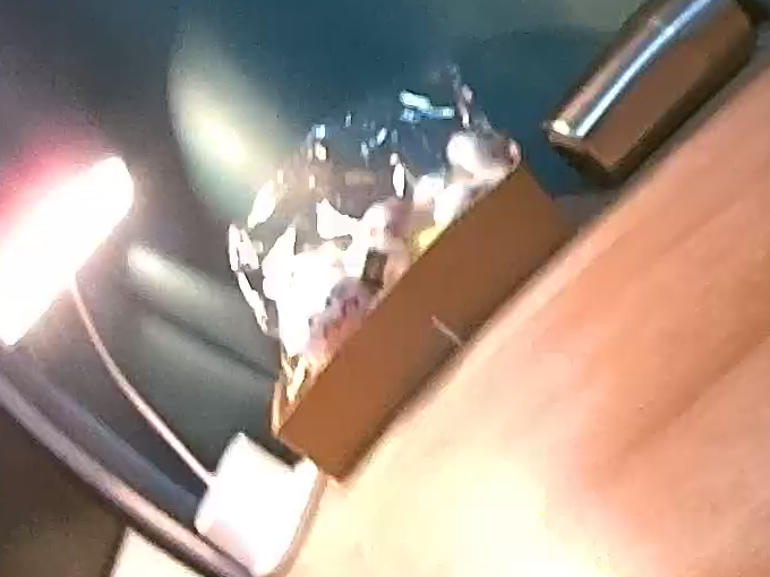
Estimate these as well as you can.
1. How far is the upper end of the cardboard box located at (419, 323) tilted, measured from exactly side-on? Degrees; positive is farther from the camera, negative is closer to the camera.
-15
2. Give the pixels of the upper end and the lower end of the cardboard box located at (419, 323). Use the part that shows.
(549, 195) and (304, 463)
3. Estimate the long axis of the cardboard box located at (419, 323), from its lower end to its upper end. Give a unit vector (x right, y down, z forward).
x=0.68, y=-0.70, z=-0.24
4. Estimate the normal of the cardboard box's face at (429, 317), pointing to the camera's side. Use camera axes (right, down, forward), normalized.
x=0.03, y=0.35, z=-0.93
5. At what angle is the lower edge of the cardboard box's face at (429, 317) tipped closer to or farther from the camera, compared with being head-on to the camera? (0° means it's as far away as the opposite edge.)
farther from the camera by 23°
